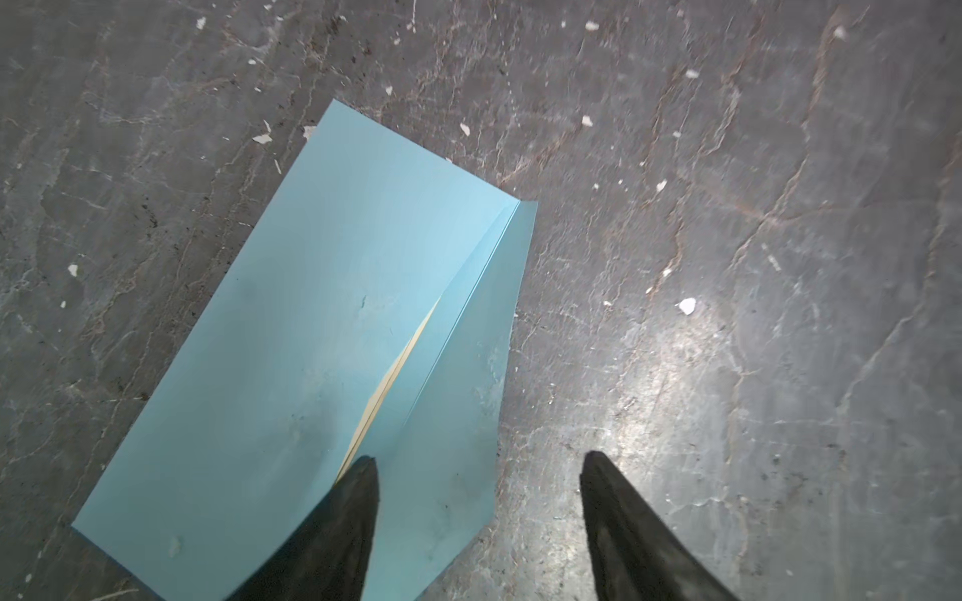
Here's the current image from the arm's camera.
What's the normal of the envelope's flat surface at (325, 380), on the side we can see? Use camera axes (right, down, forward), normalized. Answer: [-0.04, -0.10, -0.99]
